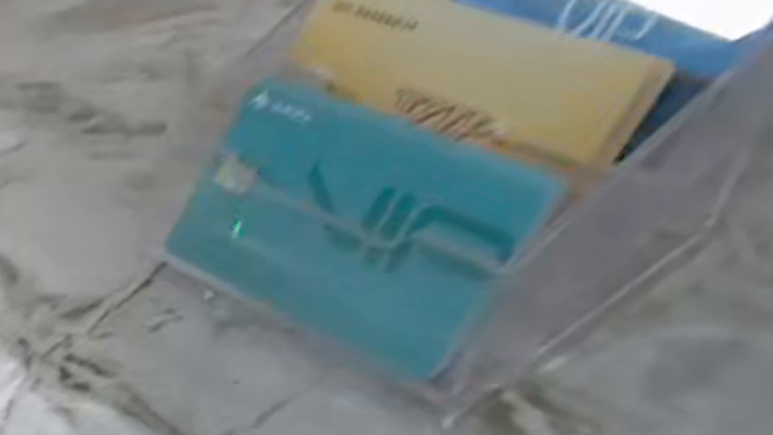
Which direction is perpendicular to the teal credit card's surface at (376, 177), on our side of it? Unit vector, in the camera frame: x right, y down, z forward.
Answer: x=-0.44, y=-0.10, z=-0.89
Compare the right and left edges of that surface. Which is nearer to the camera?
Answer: Right.
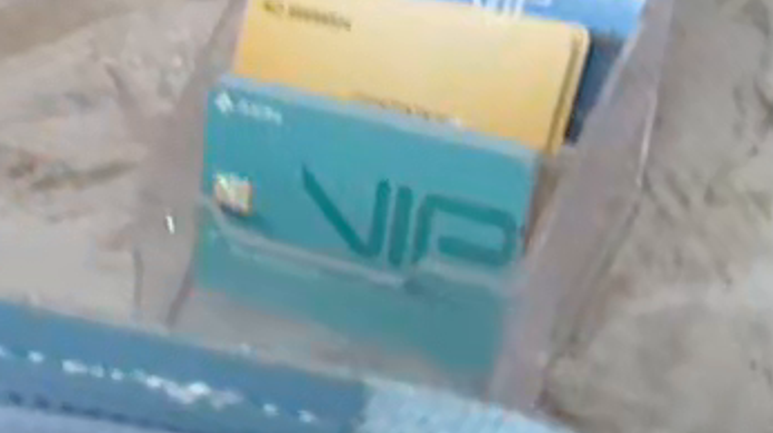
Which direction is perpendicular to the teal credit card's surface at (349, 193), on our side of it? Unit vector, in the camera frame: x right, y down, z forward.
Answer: x=-0.38, y=0.22, z=-0.90
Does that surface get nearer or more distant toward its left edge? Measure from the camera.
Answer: More distant.
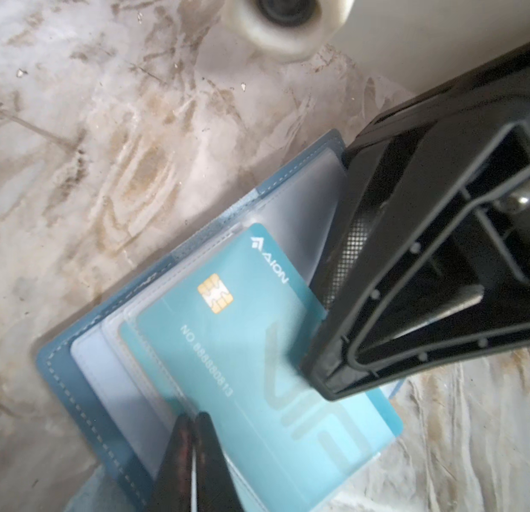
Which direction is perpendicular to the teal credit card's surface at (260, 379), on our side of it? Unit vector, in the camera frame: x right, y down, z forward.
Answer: x=0.32, y=-0.13, z=-0.94
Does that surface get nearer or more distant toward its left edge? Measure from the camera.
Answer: Nearer.
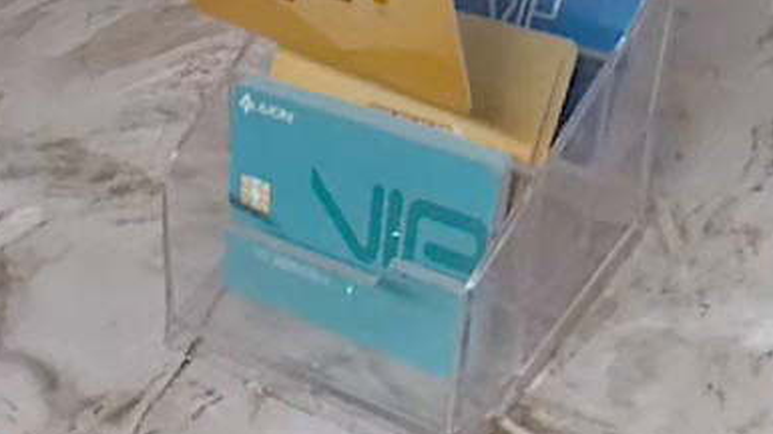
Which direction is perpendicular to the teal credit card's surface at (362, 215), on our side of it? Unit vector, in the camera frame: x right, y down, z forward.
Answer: x=-0.53, y=-0.02, z=-0.85
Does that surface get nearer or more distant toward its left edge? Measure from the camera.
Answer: More distant.
